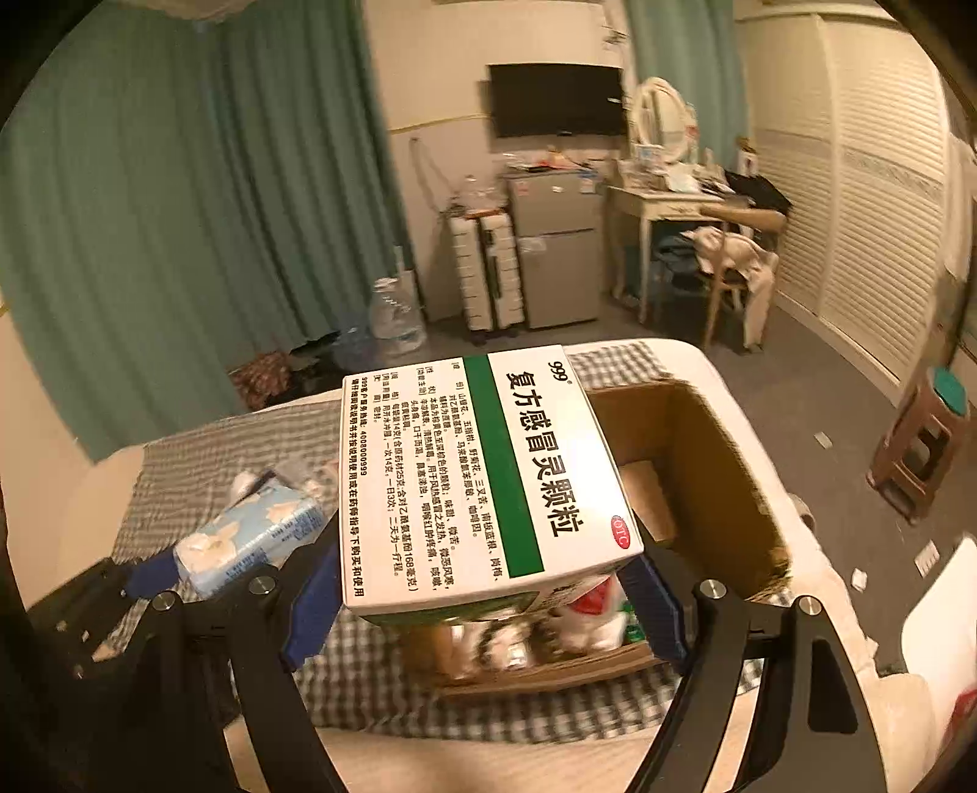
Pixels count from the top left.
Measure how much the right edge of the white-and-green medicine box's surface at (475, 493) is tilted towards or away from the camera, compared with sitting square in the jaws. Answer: 0 deg
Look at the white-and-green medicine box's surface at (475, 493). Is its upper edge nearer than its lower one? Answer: Nope
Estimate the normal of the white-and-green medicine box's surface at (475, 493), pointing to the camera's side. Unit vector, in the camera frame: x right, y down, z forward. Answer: [0.00, -0.63, -0.78]
